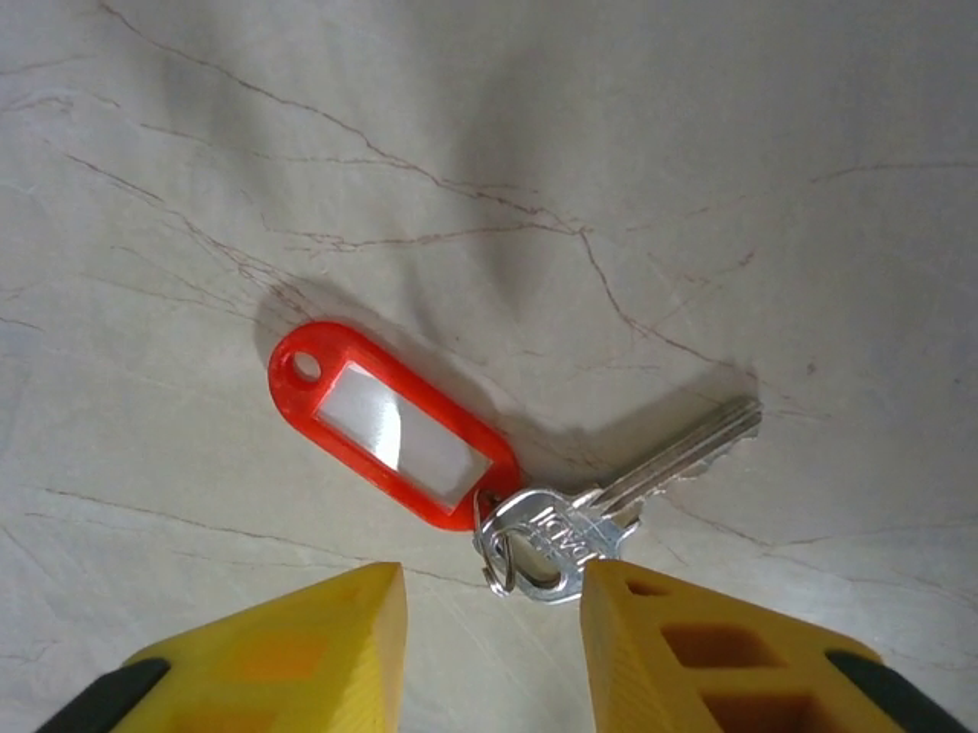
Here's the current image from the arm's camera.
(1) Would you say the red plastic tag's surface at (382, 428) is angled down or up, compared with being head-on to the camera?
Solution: down
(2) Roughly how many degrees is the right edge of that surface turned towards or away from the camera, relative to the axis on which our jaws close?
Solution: towards the camera by 8°
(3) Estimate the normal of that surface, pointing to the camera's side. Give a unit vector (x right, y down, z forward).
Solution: (-0.13, 0.36, -0.92)
